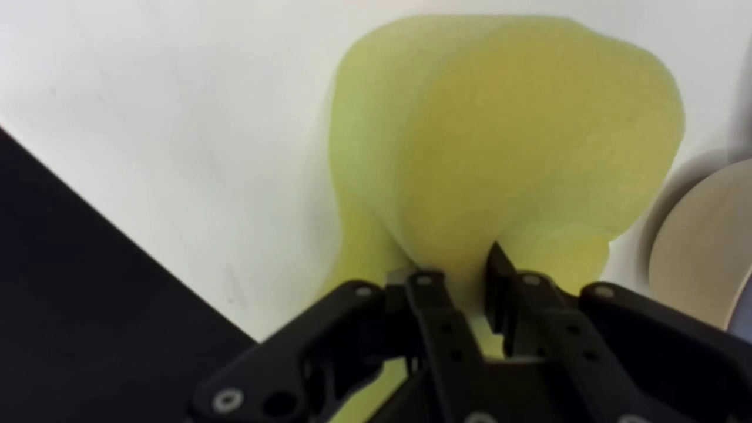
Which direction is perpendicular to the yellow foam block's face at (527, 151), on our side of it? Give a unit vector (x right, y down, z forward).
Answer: (0.29, 0.37, -0.88)
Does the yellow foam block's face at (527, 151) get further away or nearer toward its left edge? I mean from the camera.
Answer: nearer
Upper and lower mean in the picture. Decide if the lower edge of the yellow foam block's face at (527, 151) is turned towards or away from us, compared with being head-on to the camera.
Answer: away
